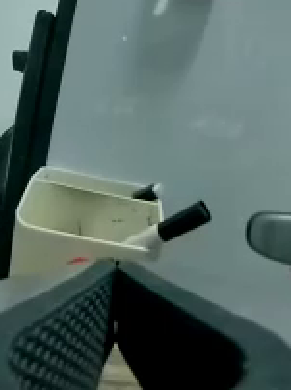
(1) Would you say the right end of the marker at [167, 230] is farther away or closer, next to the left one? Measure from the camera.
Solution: Closer
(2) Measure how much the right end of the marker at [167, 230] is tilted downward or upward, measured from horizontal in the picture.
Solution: 24 degrees up
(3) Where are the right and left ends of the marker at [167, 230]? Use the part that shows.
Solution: [208, 211] and [125, 248]
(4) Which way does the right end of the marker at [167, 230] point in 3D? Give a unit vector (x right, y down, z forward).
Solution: [0.84, -0.42, -0.35]
